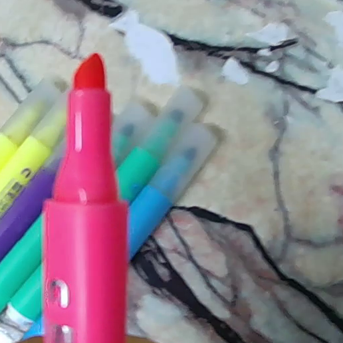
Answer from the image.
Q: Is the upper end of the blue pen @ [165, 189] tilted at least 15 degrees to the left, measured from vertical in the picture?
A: Nope.
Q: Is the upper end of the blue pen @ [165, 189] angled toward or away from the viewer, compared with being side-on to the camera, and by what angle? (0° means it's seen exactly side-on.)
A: 8 degrees away.
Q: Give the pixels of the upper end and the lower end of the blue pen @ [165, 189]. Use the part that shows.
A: [206, 125] and [122, 252]
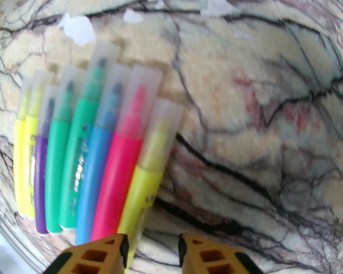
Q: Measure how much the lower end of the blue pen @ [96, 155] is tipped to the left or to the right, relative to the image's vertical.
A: 12 degrees left.
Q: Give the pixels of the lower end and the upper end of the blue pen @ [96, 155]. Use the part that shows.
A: [83, 246] and [121, 64]
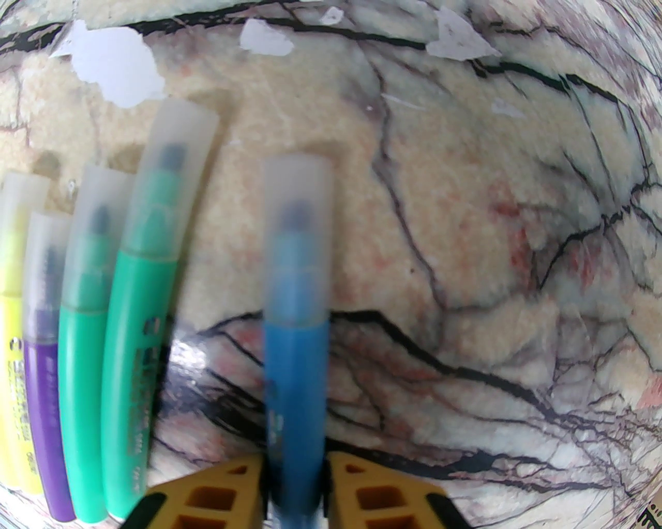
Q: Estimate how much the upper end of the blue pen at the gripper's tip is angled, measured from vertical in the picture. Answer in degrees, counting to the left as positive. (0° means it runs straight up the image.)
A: -1
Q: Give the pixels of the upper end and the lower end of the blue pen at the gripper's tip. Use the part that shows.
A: [299, 154] and [293, 528]
